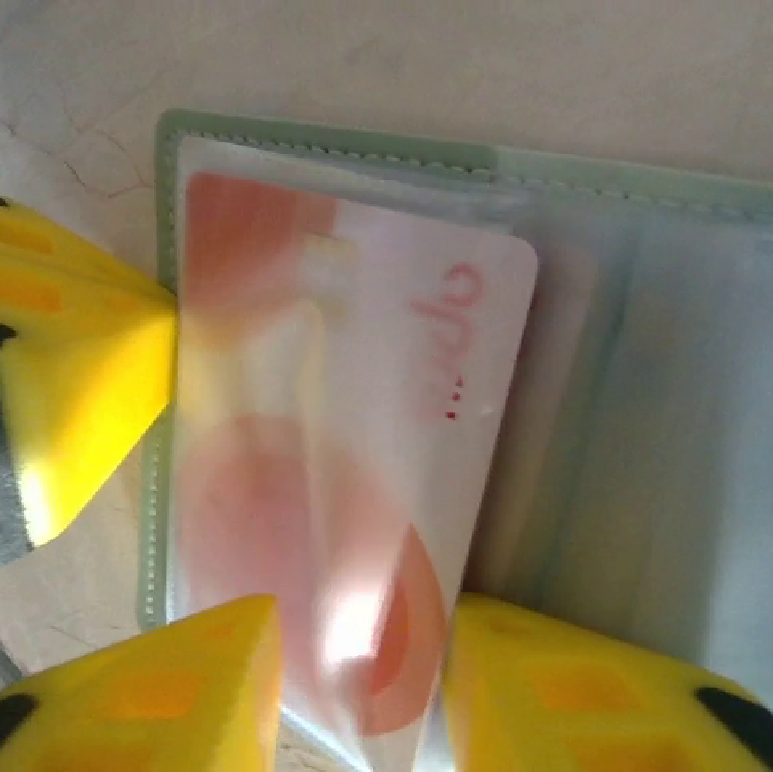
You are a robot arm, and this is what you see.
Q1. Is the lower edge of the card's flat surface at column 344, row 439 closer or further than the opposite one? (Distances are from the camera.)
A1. Further

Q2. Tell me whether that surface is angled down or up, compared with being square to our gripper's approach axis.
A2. Up

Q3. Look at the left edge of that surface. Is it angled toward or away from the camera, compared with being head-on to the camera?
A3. Away

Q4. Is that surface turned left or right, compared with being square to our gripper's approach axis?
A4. Left

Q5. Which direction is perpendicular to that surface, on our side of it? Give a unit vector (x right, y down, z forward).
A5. [-0.50, 0.20, -0.84]

